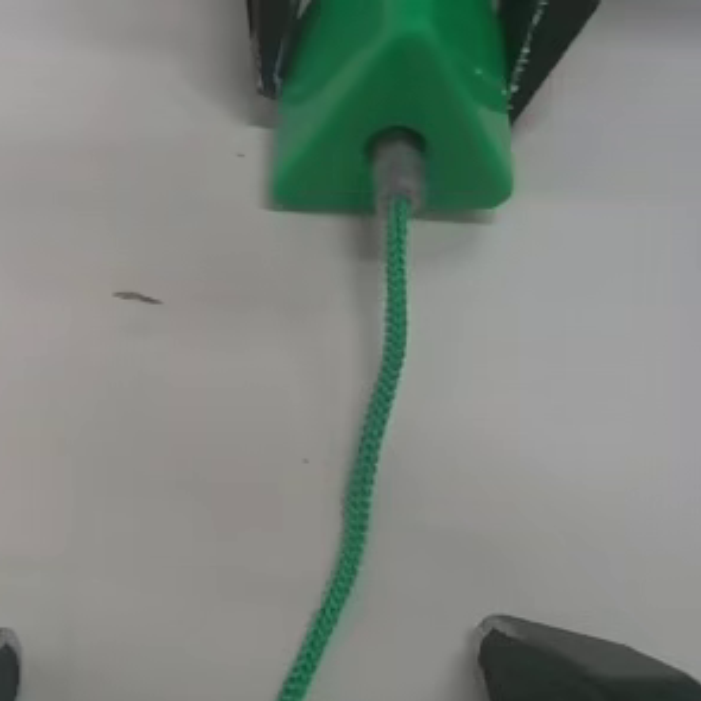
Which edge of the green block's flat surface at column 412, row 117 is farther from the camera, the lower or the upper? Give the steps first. Normal (right, down, forward): [-0.04, 0.70, -0.71]
Result: the lower edge
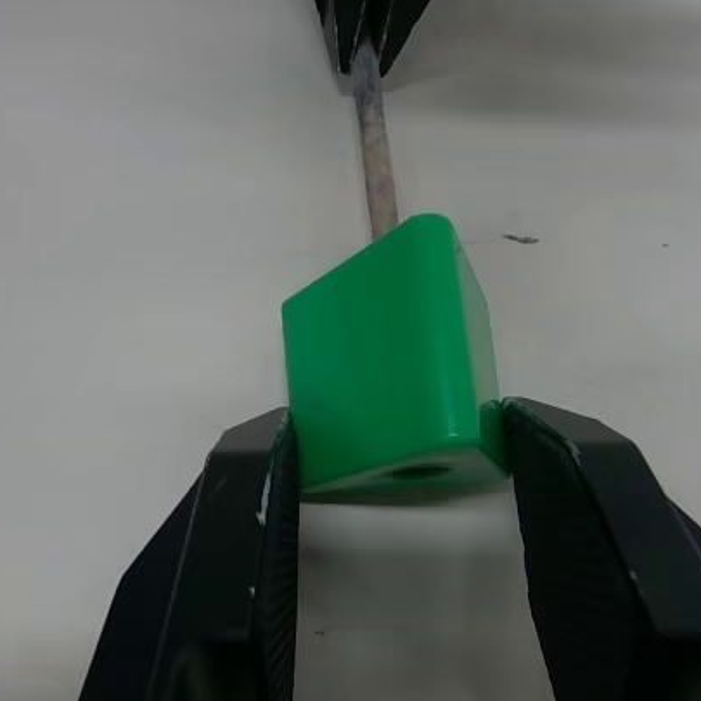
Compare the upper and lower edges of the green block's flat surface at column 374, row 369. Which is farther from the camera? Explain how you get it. Normal (right, down, forward): [-0.68, -0.25, -0.69]
Result: the upper edge
